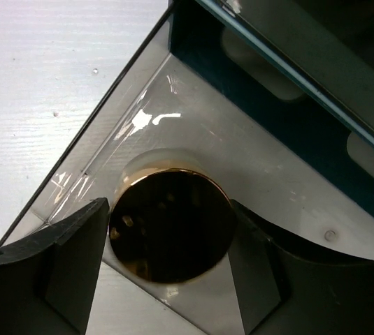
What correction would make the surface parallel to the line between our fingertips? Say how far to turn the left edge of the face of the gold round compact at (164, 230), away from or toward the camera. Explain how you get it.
Normal (right, down, forward): (0.05, 0.07, -1.00)
Line between the fingertips: (1.00, -0.01, 0.06)
Result: turn it 1° toward the camera

